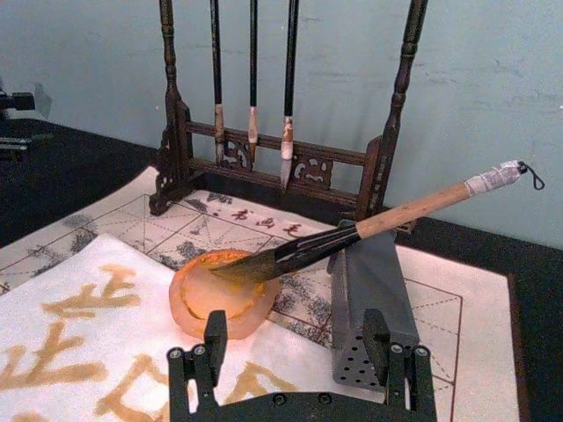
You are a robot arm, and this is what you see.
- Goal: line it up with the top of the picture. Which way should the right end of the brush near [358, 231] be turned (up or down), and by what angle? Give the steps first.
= Ends: right [526, 167]; left [215, 284]
Result: turn it down by 21°
